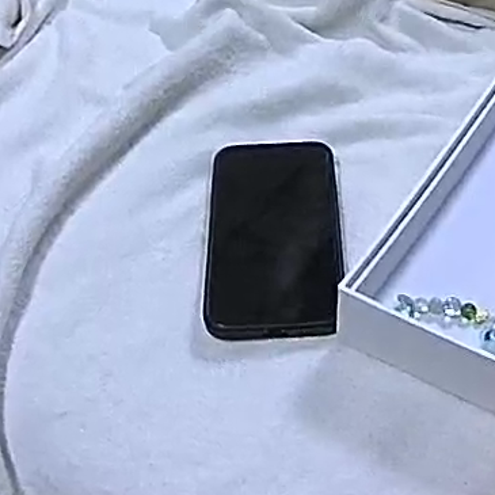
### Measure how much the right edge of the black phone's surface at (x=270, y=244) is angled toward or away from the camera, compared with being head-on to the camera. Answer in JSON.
{"direction": "toward", "degrees": 2}

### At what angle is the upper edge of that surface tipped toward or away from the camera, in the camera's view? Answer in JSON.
{"direction": "away", "degrees": 42}

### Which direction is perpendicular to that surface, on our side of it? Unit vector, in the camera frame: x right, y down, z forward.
[-0.04, -0.67, -0.74]

